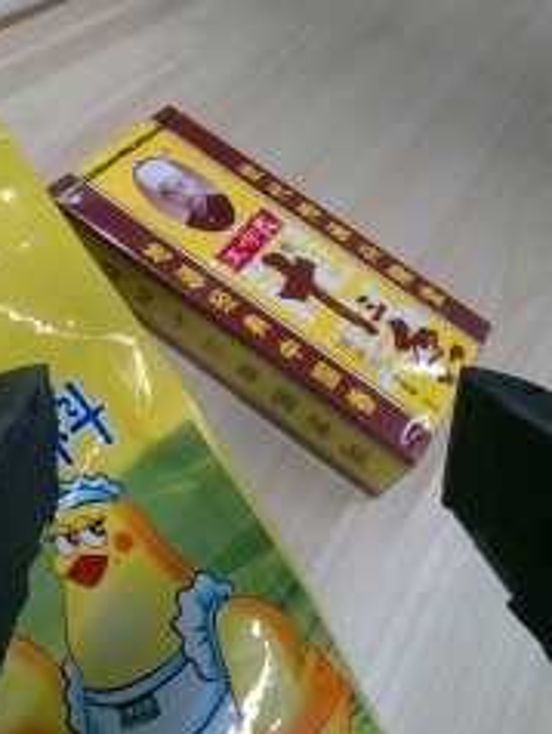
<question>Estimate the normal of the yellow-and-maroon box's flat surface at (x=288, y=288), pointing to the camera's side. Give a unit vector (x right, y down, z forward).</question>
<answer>(0.33, -0.53, -0.79)</answer>
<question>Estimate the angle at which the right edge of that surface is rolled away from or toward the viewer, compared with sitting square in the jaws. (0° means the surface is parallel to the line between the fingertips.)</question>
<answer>Away by 13 degrees.</answer>
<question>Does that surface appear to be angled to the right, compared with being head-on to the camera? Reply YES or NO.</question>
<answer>YES</answer>
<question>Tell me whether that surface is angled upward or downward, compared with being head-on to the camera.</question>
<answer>Up.</answer>
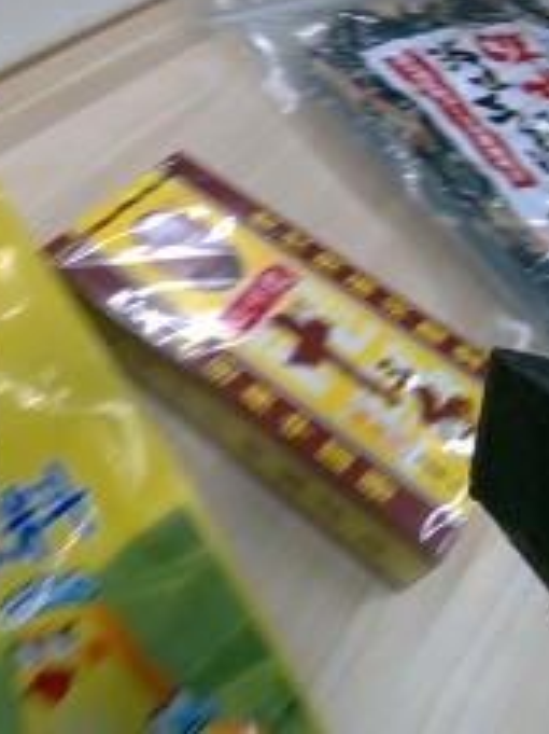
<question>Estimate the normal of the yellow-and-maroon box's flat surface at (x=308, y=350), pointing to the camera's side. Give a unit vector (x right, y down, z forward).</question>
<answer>(0.24, -0.54, -0.81)</answer>
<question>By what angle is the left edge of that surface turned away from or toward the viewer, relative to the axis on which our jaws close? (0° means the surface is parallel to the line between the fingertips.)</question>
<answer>Toward by 7 degrees.</answer>
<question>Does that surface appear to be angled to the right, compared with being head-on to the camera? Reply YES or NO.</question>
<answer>YES</answer>
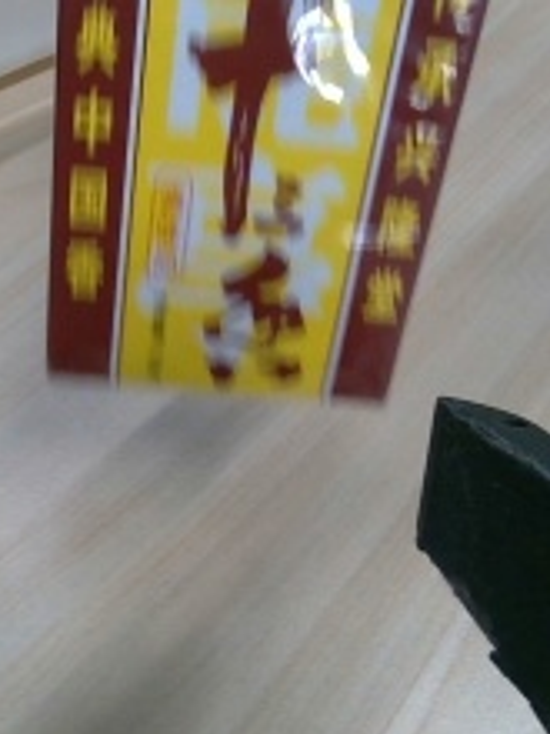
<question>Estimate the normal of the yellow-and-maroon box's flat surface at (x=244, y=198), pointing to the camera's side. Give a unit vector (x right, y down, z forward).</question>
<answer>(0.16, 0.23, -0.96)</answer>
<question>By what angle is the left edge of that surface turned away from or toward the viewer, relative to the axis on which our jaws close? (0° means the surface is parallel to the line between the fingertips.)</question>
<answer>Away by 1 degree.</answer>
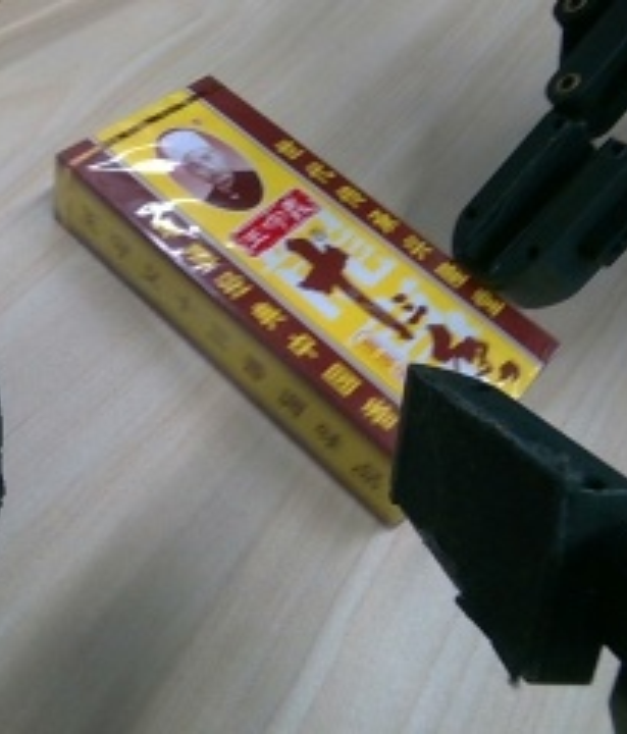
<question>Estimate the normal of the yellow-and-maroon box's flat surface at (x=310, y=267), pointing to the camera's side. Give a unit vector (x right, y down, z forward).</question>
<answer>(0.30, -0.46, -0.83)</answer>
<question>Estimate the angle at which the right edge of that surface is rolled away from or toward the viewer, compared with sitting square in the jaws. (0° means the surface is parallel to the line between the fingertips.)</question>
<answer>Away by 4 degrees.</answer>
